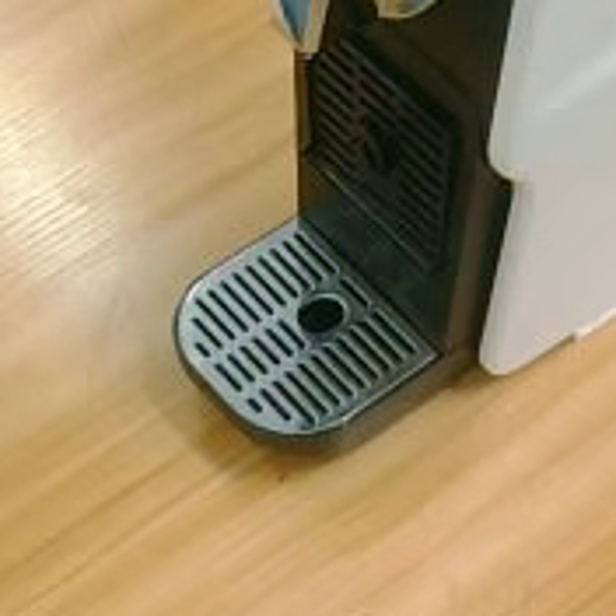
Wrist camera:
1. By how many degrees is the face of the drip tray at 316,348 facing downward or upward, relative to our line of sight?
upward by 39 degrees
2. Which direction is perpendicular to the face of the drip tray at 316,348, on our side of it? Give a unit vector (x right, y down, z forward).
[0.02, -0.65, -0.76]
